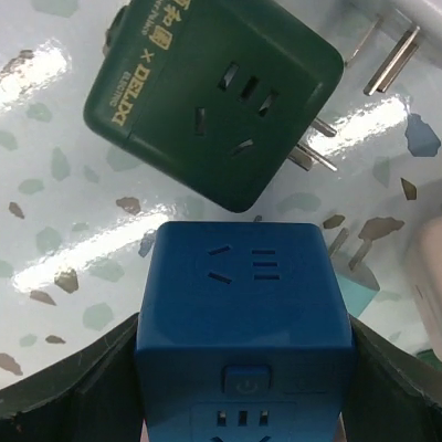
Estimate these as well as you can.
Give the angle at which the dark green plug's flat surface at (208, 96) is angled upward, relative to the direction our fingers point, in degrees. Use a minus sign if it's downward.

17

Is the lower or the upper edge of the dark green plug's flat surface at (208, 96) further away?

lower

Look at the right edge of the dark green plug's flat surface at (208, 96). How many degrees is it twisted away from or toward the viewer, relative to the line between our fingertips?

3° away

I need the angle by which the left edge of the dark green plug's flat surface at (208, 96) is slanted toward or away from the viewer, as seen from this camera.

2° away

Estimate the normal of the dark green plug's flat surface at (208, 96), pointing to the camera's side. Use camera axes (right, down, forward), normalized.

x=-0.01, y=0.45, z=-0.89

